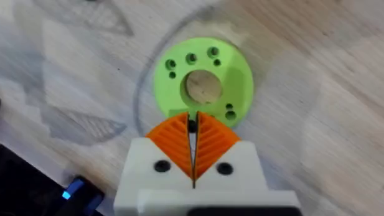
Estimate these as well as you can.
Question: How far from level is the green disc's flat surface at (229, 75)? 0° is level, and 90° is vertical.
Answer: 2 degrees

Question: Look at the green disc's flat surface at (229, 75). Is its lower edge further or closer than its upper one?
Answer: further

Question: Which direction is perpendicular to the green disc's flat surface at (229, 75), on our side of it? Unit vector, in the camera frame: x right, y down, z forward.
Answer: (-0.16, 0.38, -0.91)

